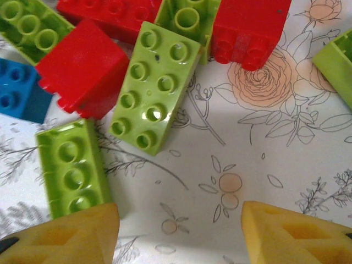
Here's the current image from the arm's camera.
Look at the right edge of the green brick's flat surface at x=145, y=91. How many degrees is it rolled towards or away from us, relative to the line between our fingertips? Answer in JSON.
{"direction": "towards", "degrees": 15}
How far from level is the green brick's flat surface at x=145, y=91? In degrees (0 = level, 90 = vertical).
20 degrees
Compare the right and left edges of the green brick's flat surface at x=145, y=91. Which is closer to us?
the right edge
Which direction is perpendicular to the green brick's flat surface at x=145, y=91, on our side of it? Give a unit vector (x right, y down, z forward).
[-0.25, 0.19, -0.95]
